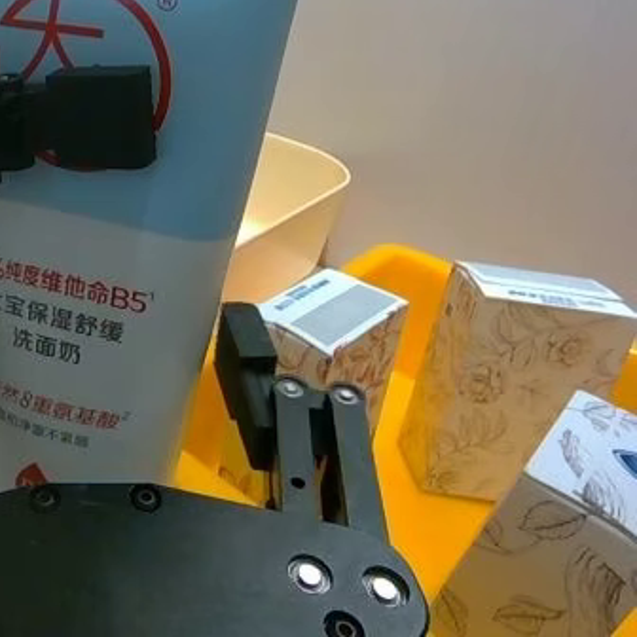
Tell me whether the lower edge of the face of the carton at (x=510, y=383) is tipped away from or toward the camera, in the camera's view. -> Away.
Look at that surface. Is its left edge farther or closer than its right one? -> Closer.
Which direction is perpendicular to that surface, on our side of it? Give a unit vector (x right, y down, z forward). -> x=0.15, y=0.47, z=-0.87
